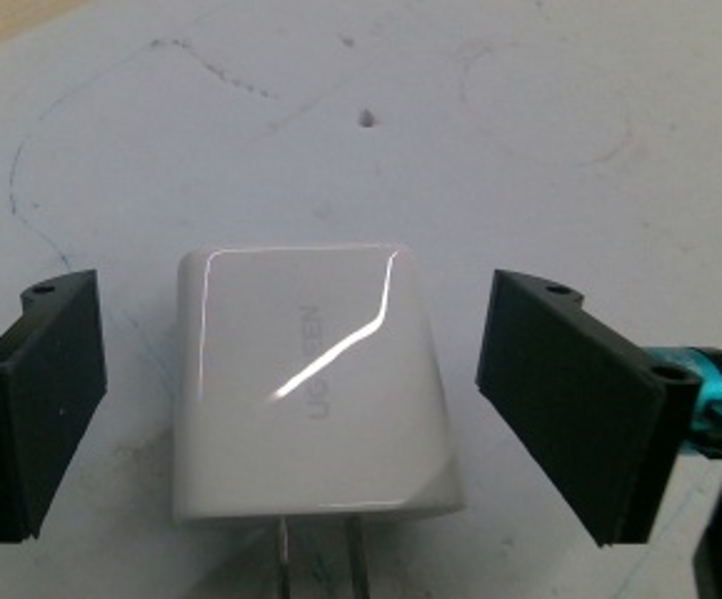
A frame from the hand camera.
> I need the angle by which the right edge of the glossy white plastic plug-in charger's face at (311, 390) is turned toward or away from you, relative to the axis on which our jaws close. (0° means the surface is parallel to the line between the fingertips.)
away by 1°
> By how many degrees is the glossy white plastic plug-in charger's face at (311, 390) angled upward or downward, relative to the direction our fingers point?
up by 46°
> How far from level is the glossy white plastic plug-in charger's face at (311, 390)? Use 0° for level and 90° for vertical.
1°
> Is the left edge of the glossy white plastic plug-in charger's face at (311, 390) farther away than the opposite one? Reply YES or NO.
NO
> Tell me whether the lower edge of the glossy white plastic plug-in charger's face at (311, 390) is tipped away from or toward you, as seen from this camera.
toward
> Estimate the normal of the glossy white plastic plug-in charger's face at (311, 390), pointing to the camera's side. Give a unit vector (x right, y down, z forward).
[0.21, -0.47, -0.86]
